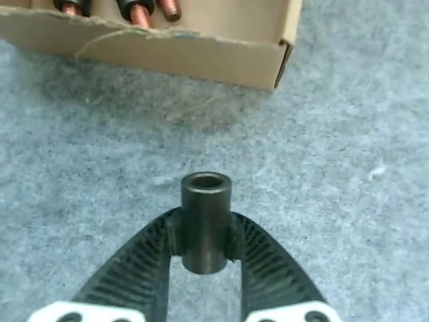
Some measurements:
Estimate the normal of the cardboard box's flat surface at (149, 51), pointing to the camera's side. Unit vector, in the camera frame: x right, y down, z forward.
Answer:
x=-0.18, y=0.98, z=-0.04
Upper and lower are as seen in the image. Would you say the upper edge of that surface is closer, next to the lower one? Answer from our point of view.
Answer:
Yes
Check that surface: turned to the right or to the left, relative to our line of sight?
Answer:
Left
